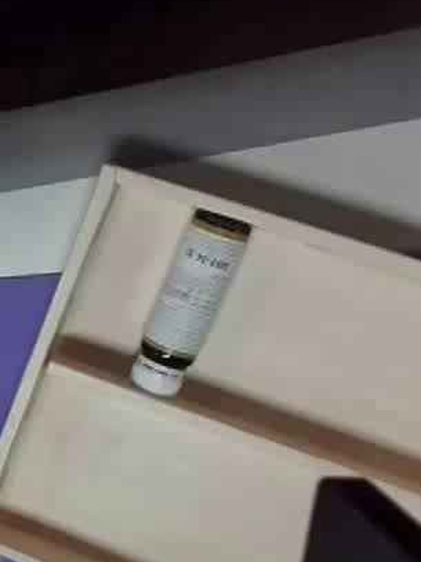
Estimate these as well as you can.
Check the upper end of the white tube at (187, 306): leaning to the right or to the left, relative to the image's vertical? right
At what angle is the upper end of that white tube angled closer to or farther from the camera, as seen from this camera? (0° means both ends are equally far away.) closer by 13°
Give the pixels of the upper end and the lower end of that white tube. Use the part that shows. (224, 214) and (150, 395)
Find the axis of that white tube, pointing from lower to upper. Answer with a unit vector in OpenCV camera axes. [0.35, -0.92, -0.19]
